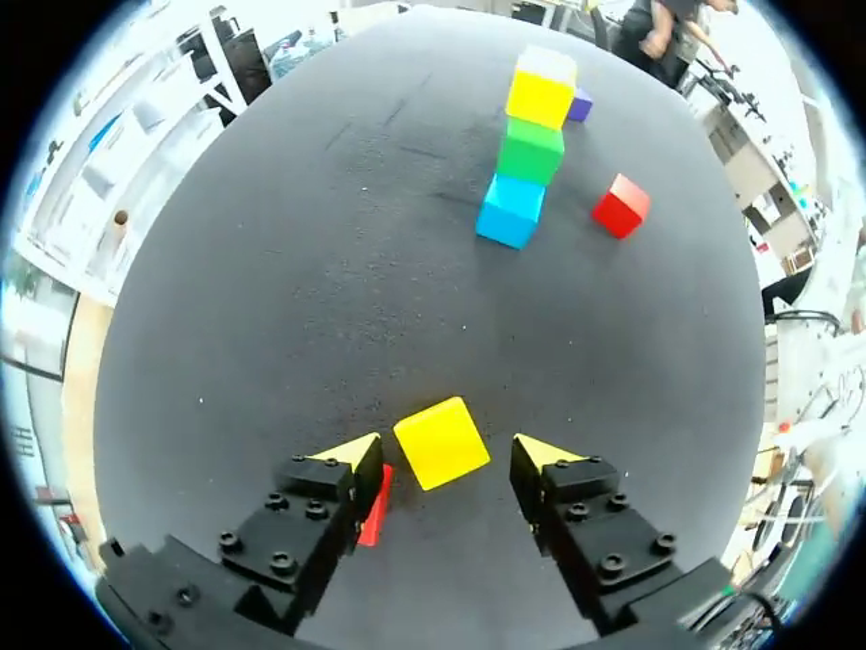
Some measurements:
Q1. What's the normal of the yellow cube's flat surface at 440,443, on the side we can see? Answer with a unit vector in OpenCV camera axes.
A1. x=0.02, y=-0.23, z=-0.97

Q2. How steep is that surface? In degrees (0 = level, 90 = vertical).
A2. 1°

